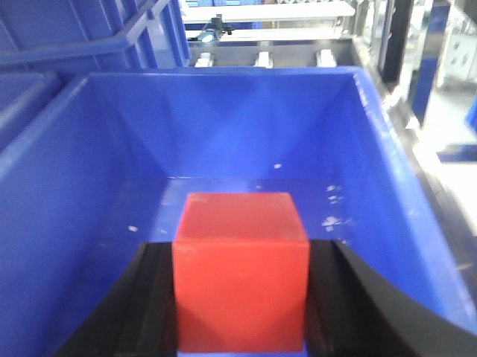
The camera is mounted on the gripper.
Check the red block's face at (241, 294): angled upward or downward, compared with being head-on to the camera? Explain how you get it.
Normal (right, down, forward): [0.03, 0.38, -0.92]
Result: down
